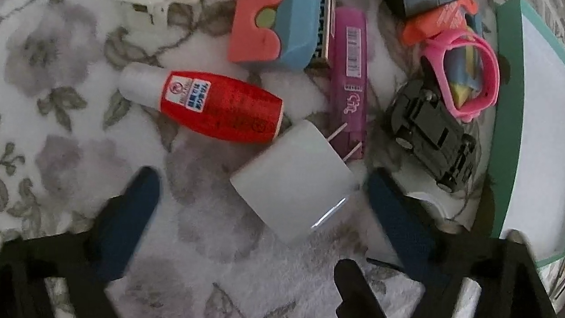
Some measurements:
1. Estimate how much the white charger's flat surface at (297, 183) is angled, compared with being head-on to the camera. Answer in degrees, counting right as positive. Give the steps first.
Normal (right, down, forward): x=0.17, y=0.07, z=-0.98
Result: 13
